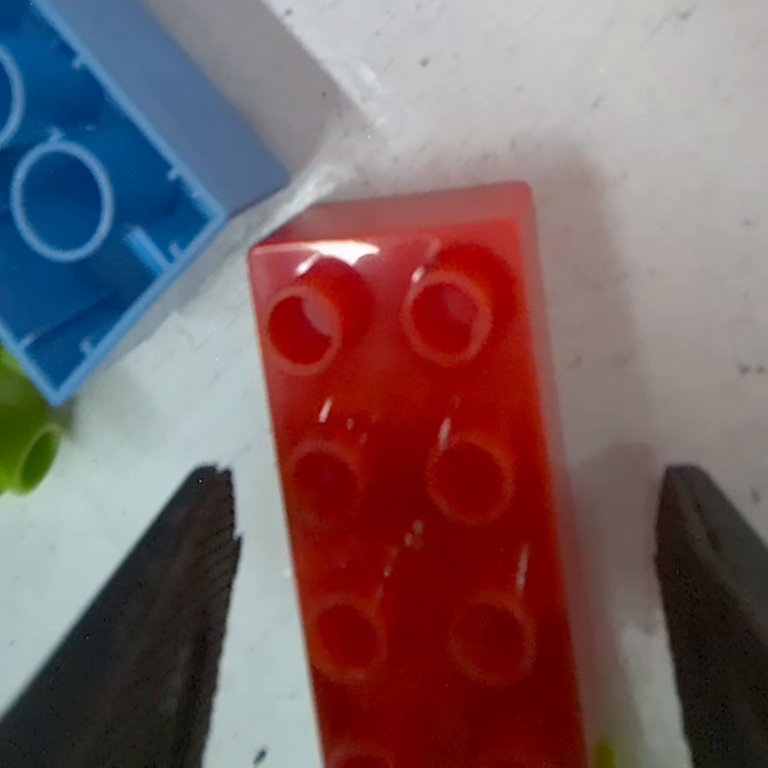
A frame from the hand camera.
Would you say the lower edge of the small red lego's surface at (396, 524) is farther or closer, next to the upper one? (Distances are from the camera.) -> Farther
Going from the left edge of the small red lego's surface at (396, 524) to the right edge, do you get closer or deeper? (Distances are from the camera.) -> Closer
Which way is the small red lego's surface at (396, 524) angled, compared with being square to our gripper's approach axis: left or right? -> Left
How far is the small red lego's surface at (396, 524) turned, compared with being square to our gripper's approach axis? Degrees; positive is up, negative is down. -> 25
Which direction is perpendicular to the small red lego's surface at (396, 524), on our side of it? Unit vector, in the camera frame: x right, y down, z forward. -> [-0.25, 0.38, -0.89]
